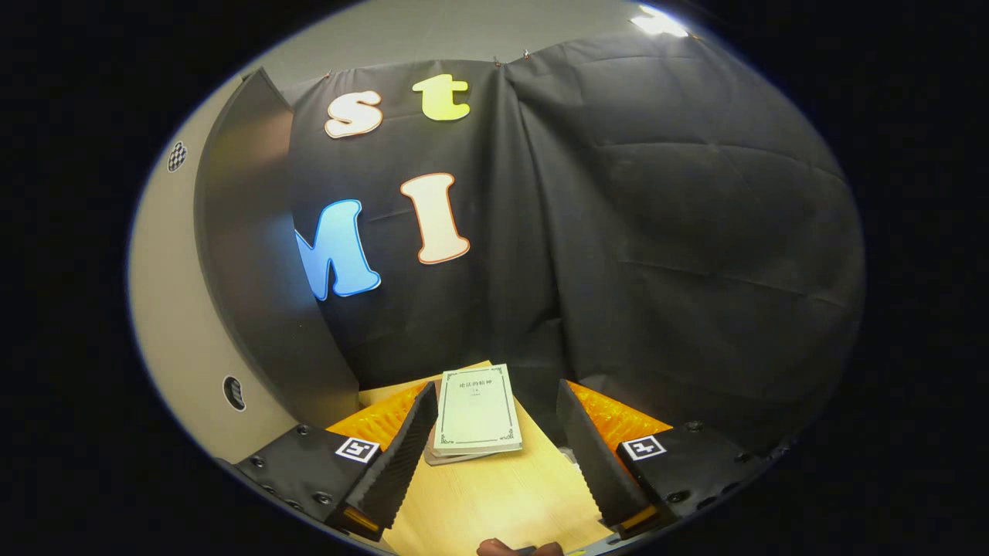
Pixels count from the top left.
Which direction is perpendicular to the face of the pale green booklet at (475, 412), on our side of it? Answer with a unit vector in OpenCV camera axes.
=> x=-0.21, y=-0.90, z=-0.38
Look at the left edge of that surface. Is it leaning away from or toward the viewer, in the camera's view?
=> away from the viewer
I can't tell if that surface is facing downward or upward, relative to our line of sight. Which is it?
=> upward
